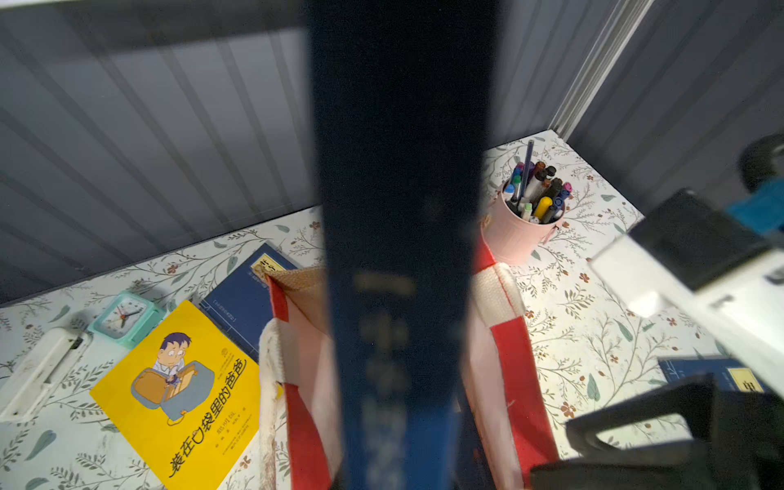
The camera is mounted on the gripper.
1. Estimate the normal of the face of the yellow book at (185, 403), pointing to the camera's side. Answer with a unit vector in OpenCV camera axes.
[0.02, -0.50, -0.87]
